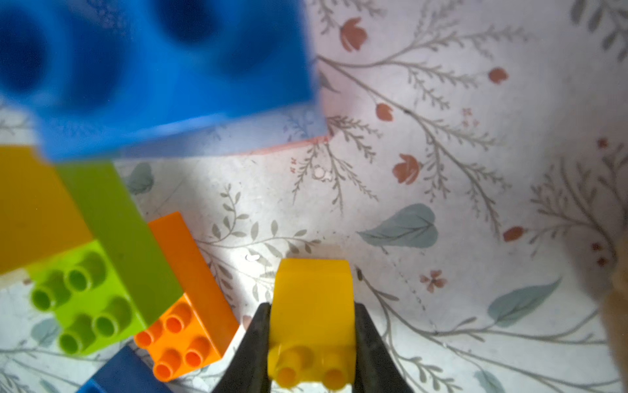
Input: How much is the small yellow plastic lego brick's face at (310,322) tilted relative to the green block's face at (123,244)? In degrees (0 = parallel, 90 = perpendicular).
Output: 74°.
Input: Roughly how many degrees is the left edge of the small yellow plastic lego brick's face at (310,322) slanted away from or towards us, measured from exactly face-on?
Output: 3° away from us.
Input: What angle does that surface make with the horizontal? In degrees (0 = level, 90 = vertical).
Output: 36°.
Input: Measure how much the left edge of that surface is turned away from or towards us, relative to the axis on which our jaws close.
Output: 3° away from us.
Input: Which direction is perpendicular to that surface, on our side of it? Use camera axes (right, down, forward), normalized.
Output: (-0.04, -0.43, -0.90)
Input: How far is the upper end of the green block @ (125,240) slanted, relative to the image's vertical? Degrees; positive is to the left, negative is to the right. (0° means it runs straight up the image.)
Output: 31
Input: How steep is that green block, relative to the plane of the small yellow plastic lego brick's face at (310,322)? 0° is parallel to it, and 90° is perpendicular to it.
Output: 33°.
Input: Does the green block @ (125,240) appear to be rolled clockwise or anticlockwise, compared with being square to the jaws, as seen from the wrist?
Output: Anticlockwise.
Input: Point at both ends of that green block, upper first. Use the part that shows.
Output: (77,160) and (167,311)
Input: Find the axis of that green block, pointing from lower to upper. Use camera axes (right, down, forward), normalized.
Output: (-0.43, -0.89, -0.16)
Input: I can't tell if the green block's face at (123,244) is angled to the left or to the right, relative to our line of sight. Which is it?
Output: To the right.
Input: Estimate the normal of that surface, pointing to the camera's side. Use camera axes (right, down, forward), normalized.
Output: (0.90, -0.41, -0.16)
